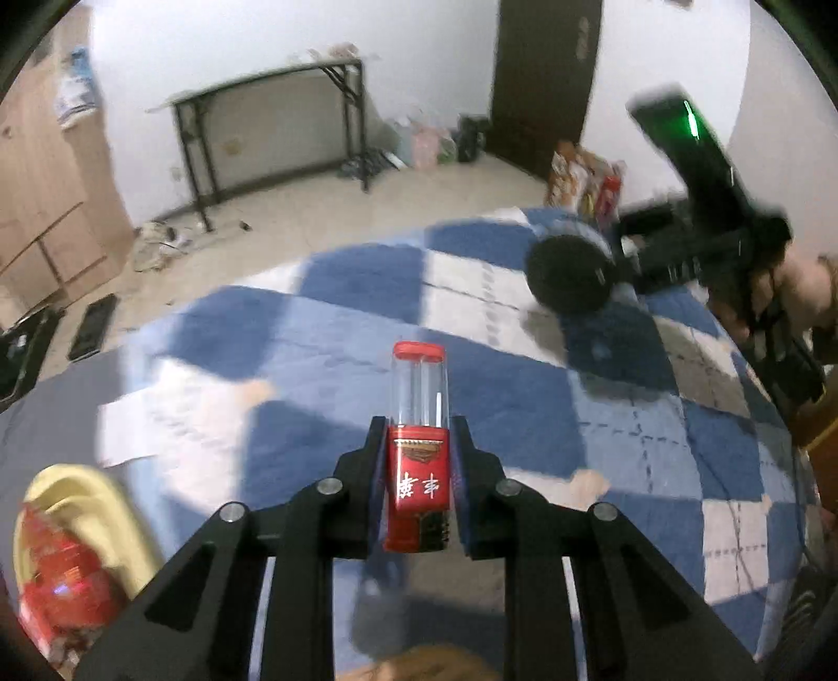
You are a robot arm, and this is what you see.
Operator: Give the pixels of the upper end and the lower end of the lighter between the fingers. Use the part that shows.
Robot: column 419, row 341 and column 419, row 552
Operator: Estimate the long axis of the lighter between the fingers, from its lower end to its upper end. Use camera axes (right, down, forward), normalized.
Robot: [0.00, -0.87, 0.50]
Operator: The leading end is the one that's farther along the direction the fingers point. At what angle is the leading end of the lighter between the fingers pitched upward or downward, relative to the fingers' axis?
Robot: 45 degrees up.
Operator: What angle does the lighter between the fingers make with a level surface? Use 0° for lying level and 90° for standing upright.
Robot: 6 degrees.
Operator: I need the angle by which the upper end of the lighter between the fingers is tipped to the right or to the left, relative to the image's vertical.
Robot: 0 degrees.
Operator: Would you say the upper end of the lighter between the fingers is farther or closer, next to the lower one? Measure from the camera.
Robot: Farther.
